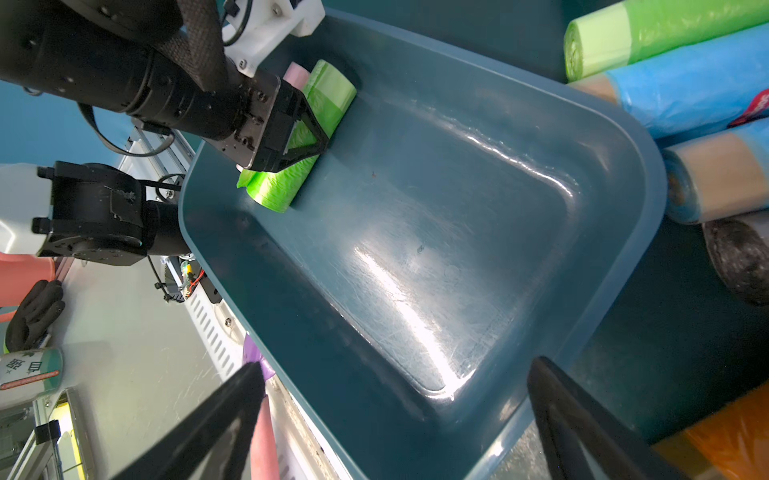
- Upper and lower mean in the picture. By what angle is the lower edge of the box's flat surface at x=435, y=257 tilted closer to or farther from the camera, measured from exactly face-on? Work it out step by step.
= Normal (right, down, forward): [-0.42, -0.11, -0.90]
Result: closer by 3 degrees
